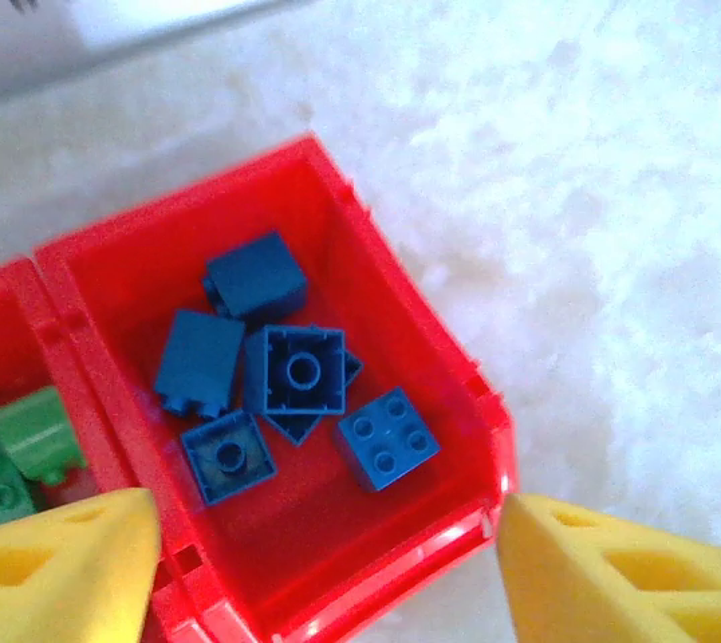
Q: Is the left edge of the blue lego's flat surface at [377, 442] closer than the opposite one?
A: Yes
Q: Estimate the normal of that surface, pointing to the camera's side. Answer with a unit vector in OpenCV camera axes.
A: x=0.13, y=-0.35, z=-0.93
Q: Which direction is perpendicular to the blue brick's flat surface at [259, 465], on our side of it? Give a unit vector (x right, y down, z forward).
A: x=0.15, y=-0.11, z=-0.98
